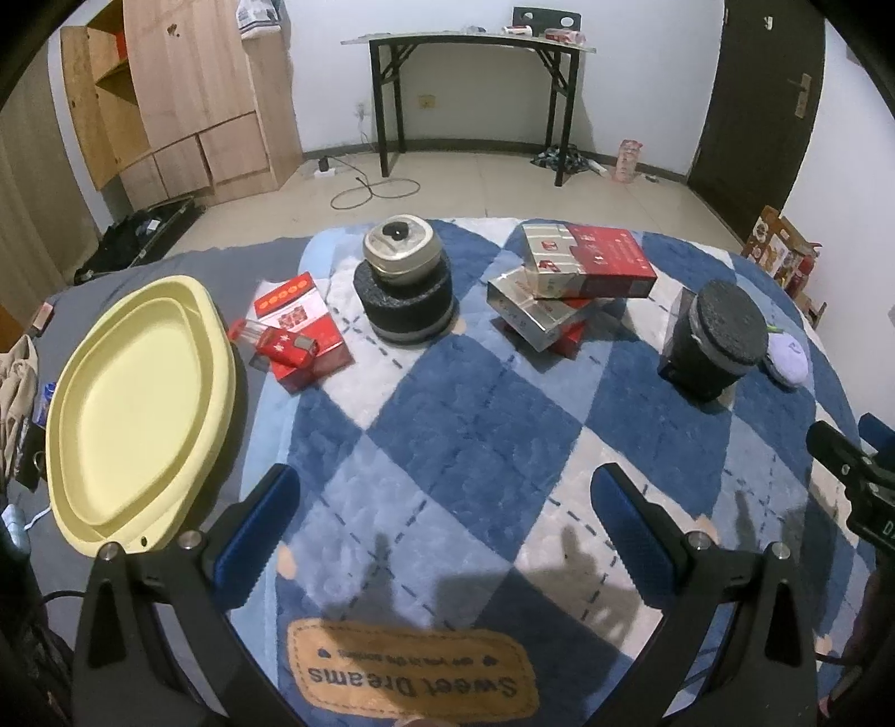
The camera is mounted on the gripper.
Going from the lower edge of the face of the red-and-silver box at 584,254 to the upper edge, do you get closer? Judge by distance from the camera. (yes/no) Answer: No
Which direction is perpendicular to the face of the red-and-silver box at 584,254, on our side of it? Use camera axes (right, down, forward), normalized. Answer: [-0.04, -0.55, -0.84]
